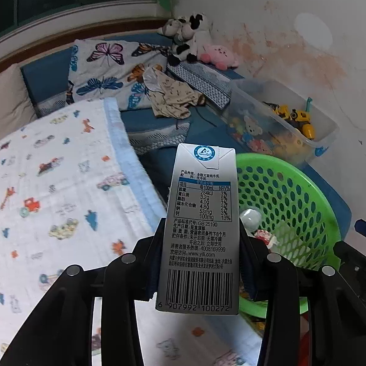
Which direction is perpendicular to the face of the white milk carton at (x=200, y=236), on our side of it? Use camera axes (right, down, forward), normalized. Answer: x=0.01, y=-0.57, z=-0.82
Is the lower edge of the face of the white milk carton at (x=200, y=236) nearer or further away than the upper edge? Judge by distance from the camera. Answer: Nearer.
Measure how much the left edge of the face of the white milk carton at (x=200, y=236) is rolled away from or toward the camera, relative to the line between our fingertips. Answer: Toward by 4°.
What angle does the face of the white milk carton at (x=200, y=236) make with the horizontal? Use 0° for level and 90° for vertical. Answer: 3°.
